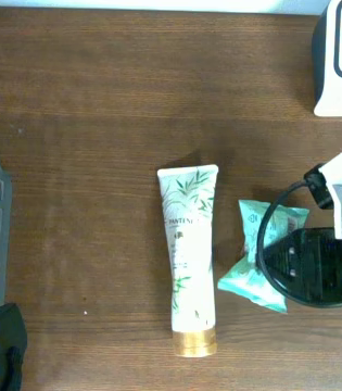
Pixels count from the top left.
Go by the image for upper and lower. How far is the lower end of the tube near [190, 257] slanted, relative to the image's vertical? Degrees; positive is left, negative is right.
-2
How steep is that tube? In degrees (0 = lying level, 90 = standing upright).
4°
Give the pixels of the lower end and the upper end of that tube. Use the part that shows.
[193, 357] and [187, 166]
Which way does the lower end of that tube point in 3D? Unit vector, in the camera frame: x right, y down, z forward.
(0.02, 0.98, -0.20)
